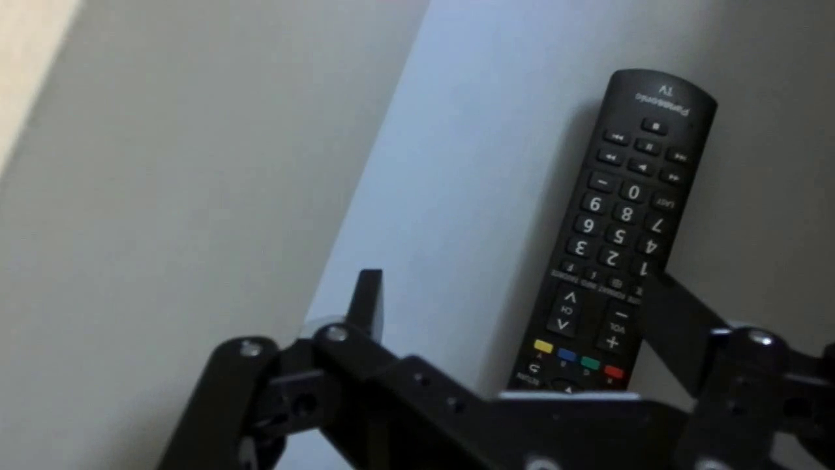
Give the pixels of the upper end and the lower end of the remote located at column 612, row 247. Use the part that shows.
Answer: column 675, row 74 and column 554, row 407
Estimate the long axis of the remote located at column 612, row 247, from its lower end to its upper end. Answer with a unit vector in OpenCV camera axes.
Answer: (0.37, -0.93, 0.08)
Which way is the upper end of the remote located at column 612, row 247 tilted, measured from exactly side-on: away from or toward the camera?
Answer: away from the camera
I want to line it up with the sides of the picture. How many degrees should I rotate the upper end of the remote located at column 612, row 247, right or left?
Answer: turn it 20° left
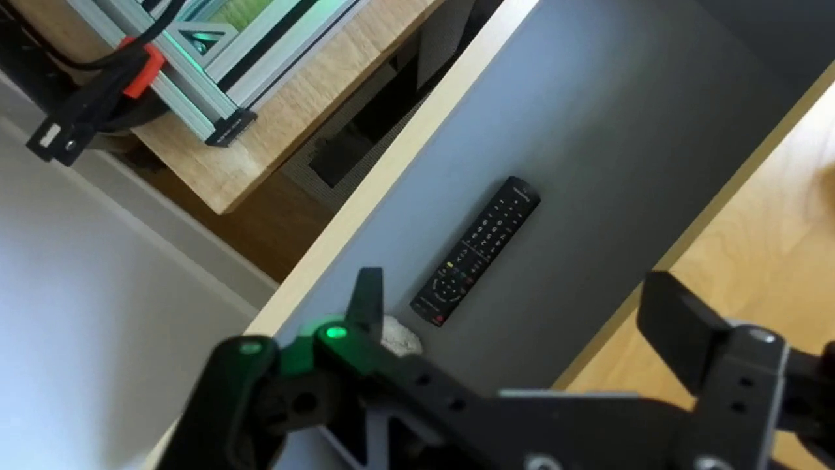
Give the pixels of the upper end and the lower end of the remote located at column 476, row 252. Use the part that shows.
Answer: column 528, row 184 and column 424, row 319
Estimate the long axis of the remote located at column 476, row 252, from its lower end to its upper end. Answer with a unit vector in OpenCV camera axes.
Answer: (0.60, -0.80, -0.09)
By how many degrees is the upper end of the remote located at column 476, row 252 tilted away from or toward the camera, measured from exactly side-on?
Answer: 3° toward the camera
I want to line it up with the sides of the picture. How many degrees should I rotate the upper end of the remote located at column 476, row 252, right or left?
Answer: turn it 37° left
